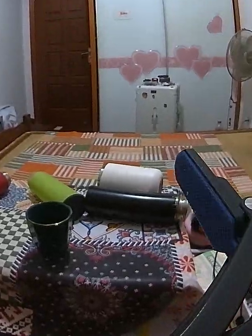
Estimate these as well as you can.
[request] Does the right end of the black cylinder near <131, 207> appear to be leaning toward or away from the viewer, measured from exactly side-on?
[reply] toward
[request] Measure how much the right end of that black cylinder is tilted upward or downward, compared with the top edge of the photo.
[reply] 6 degrees down
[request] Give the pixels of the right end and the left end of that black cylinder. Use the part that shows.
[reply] <179, 210> and <84, 200>
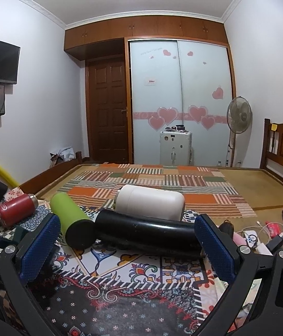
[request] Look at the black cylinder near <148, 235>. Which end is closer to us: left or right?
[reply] right
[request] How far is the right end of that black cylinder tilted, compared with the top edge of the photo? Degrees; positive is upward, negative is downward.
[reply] -12
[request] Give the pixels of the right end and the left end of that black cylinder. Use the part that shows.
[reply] <203, 244> and <94, 222>
